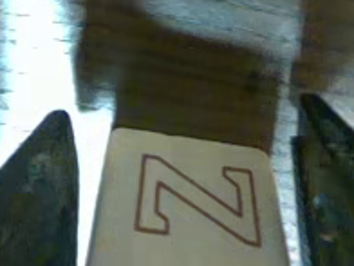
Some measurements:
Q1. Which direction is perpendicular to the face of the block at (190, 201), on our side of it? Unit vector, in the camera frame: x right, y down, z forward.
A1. [0.13, -0.79, -0.59]

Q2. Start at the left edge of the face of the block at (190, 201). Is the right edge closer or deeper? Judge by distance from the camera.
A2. deeper

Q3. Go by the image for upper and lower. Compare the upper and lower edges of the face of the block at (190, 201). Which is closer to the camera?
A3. the lower edge

